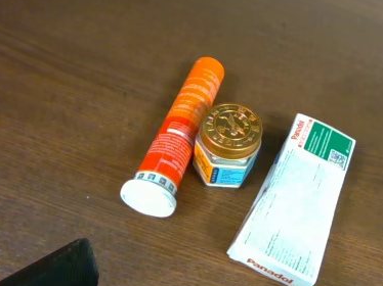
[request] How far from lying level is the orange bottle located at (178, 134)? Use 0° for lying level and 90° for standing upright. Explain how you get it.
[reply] Ends: upper (213, 58); lower (141, 212)
Axis, lower to upper (right, down, forward): x=0.30, y=-0.74, z=0.61
Up: x=0.06, y=-0.60, z=-0.80
Result: 2°
